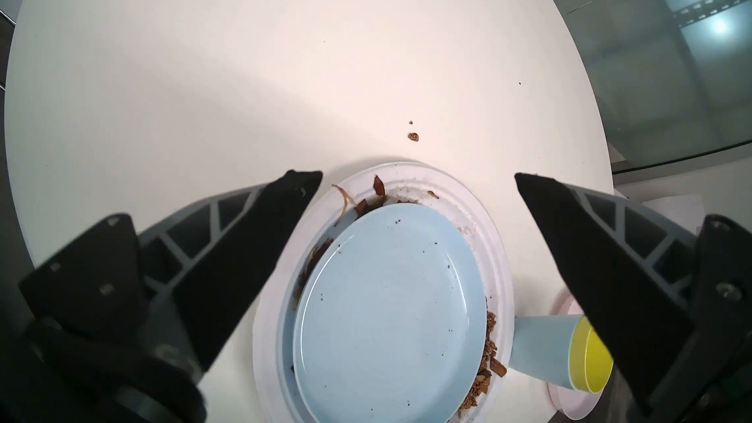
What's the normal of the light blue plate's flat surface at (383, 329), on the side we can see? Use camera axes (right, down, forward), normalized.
[0.56, -0.03, -0.83]

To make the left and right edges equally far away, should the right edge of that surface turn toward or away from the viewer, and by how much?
Turn it 37 degrees toward the viewer.

